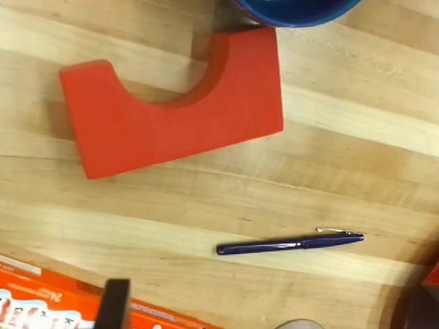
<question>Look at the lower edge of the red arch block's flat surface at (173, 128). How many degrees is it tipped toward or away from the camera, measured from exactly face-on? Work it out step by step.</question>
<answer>Normal (right, down, forward): [0.31, 0.22, -0.92]
Result: away by 9°</answer>
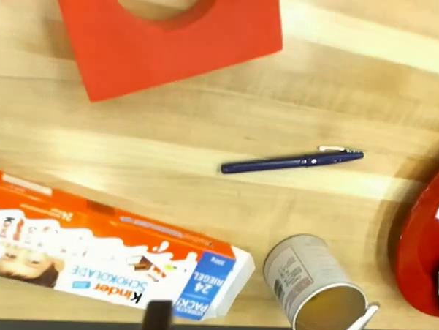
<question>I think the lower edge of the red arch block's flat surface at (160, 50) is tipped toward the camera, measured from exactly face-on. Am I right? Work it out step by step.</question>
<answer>Normal (right, down, forward): [0.27, 0.41, -0.87]
Result: no</answer>
